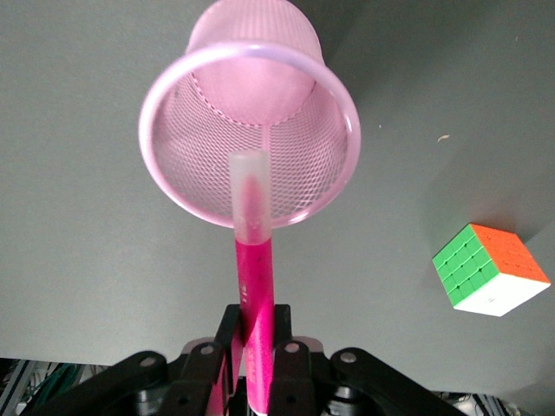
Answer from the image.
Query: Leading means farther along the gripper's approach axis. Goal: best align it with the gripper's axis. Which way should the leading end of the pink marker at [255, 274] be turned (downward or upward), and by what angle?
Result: turn it up by 73°
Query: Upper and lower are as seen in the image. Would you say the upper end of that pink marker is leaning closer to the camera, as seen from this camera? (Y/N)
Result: Y
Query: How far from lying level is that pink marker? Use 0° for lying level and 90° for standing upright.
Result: 22°
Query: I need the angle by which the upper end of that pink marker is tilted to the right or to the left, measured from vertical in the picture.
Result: left by 2°
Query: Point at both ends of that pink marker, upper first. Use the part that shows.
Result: [251, 150] and [260, 415]
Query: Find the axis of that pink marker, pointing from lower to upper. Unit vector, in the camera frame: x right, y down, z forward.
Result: [0.00, -0.93, -0.36]
